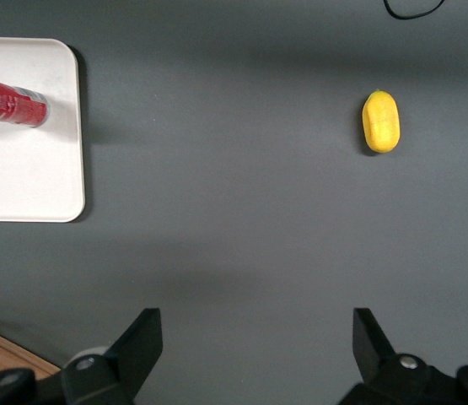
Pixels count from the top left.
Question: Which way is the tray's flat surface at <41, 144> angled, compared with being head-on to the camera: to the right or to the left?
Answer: left

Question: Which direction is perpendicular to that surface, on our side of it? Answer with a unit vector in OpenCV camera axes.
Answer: (-0.10, 0.11, -0.99)

